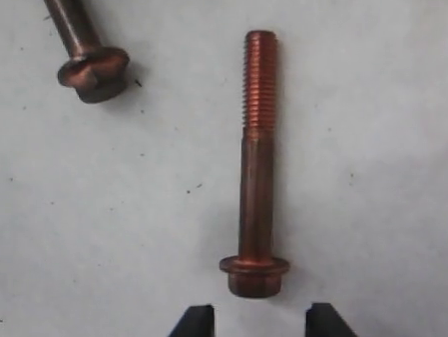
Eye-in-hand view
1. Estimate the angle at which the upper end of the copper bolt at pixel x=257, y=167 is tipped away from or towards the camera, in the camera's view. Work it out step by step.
Ends: upper x=263, y=31; lower x=251, y=298
Axis, lower to upper (right, down, forward): x=0.04, y=-1.00, z=-0.04
Result: 2 degrees towards.
